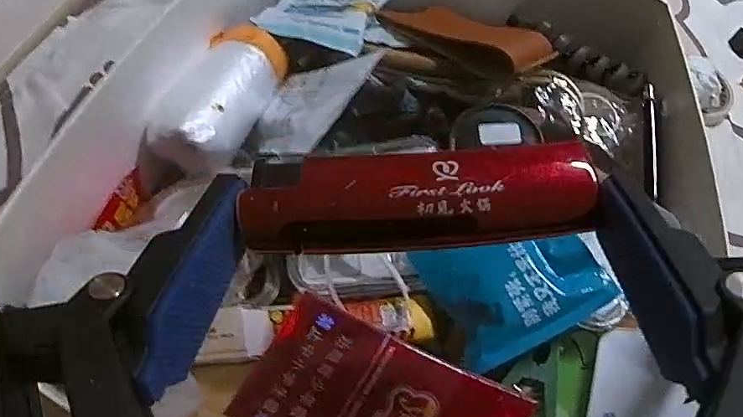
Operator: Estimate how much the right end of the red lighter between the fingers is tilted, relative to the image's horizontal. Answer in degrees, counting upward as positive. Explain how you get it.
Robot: Ends: right (597, 180); left (237, 210)
Result: 5
